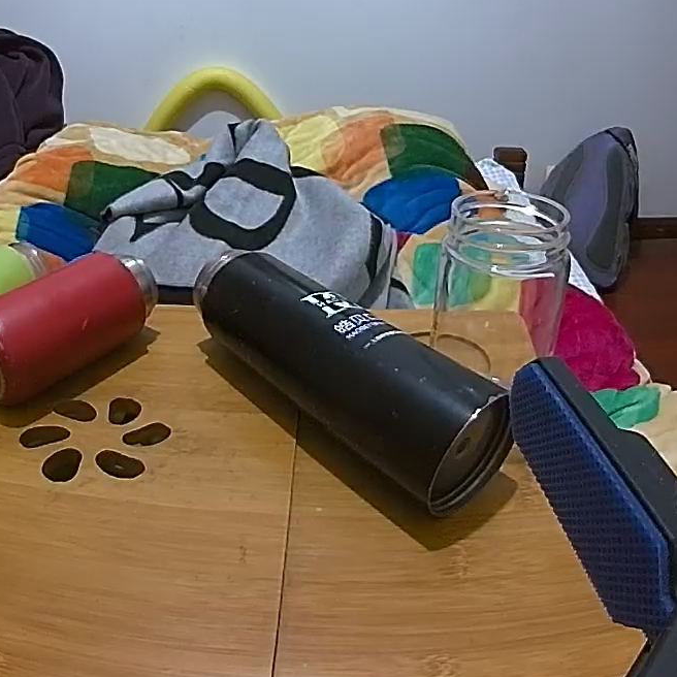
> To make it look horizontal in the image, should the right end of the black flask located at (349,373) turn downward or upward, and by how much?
turn it up by 35°
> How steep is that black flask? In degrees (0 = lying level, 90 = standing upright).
0°
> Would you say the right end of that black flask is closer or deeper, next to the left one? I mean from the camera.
closer
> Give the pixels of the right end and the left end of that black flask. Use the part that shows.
(497,472) and (203,268)
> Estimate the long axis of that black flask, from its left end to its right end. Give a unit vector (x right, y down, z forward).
x=0.65, y=0.43, z=-0.63
